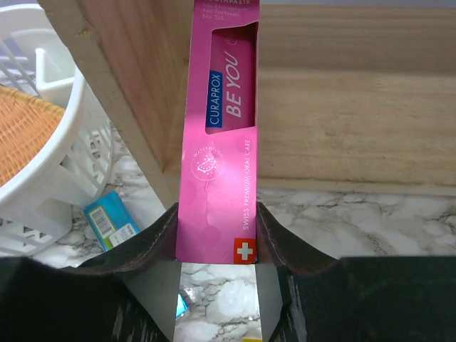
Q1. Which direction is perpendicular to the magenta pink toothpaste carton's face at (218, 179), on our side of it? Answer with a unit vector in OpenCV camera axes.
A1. [0.09, -0.24, -0.97]

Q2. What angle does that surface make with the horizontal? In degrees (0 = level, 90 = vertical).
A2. 16 deg.

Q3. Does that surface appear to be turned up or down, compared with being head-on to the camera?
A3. Up.

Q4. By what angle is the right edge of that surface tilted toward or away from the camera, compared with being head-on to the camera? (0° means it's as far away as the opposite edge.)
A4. 3 deg away from the camera.

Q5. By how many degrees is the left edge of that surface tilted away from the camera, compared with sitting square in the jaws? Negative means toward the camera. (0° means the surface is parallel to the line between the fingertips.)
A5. -6

